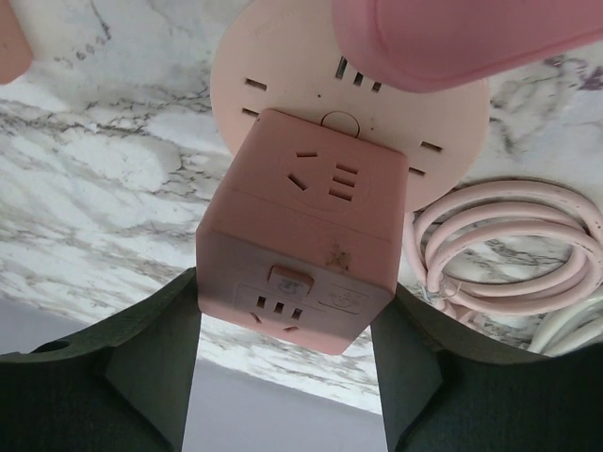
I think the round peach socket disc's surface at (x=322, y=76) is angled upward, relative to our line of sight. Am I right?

No

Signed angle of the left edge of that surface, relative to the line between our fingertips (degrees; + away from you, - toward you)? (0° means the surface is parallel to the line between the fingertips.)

14

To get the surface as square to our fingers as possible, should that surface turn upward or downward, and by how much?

Turn it 6 degrees down

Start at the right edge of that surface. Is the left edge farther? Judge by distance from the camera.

Yes

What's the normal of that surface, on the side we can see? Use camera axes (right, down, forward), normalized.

(-0.24, 0.67, -0.70)

